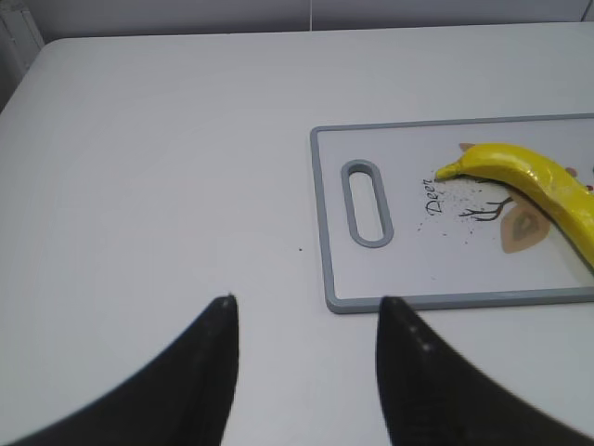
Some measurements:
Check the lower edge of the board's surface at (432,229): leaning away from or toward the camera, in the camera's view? Toward.
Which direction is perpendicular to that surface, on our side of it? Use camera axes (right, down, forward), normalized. [-0.05, -0.63, -0.78]
